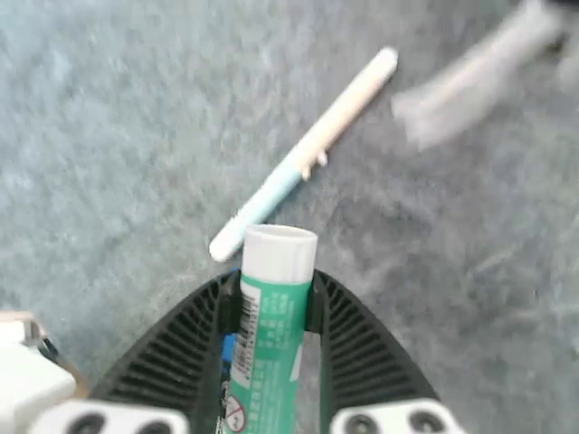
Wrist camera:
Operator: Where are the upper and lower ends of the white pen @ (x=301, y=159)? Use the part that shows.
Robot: (x=397, y=51) and (x=212, y=258)
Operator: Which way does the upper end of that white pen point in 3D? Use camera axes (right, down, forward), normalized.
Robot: (0.65, -0.75, 0.14)
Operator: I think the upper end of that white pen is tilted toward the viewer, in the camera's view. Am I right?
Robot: No
